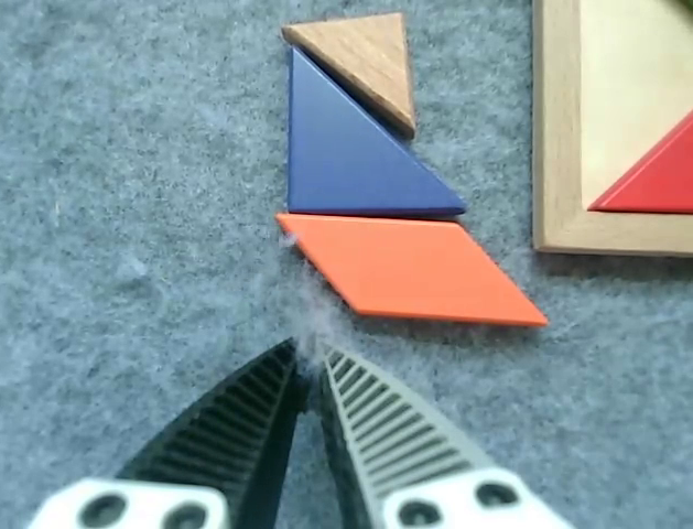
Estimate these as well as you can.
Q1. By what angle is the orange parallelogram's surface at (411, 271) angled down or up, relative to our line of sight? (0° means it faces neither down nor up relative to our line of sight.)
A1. Up by 7°

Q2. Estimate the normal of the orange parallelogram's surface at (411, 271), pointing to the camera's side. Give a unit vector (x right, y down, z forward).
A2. [-0.04, -0.14, -0.99]

